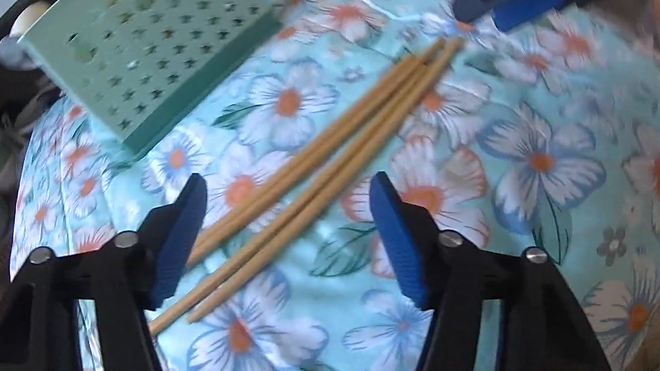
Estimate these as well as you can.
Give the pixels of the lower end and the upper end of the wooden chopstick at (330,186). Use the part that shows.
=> (184,317) and (459,37)
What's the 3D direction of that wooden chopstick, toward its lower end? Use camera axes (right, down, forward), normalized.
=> [-0.68, 0.71, -0.19]
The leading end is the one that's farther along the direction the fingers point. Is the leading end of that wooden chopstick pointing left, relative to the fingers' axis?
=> no
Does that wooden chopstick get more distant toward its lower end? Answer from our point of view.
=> no
